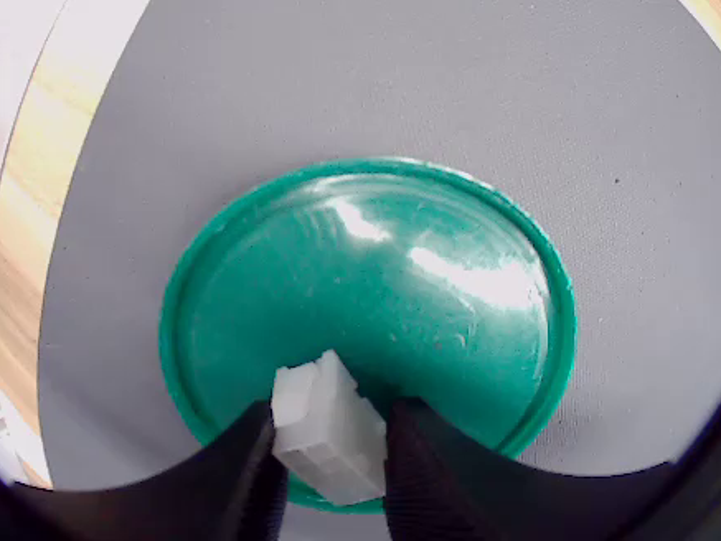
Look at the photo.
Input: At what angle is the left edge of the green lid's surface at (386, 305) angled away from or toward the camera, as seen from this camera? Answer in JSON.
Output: {"direction": "none", "degrees": 0}
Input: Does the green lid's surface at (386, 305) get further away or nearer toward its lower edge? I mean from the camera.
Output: Further away
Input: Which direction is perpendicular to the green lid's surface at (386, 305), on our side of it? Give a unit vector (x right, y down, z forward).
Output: (-0.05, 0.19, -0.98)
